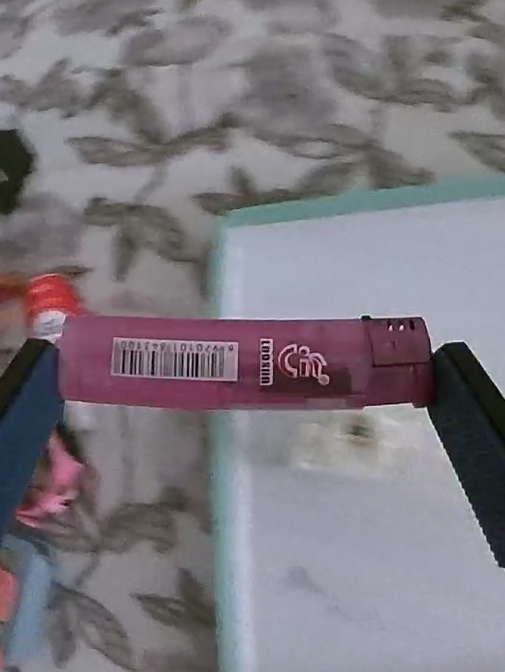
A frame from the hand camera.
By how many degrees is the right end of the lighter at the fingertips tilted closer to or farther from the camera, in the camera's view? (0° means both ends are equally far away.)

4 degrees closer

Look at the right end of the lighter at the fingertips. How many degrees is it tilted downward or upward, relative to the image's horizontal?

2 degrees down

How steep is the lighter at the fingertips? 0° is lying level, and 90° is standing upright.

6 degrees

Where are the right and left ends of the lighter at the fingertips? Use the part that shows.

[434, 368] and [54, 352]

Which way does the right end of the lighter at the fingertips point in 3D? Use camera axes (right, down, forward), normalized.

(1.00, 0.04, -0.06)

